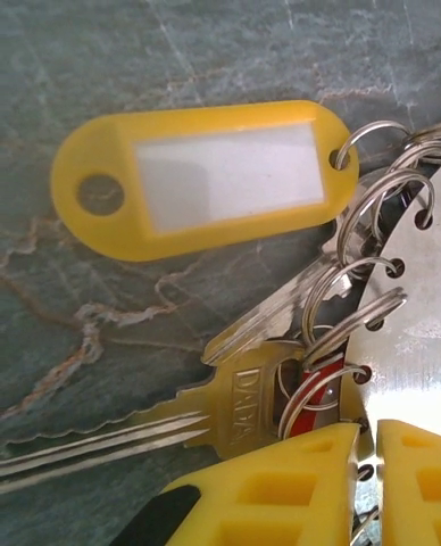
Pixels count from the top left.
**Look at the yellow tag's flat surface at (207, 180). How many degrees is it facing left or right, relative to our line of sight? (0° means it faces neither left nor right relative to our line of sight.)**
11° right

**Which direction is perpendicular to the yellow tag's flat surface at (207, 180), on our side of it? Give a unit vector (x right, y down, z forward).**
(0.21, 0.16, -0.97)

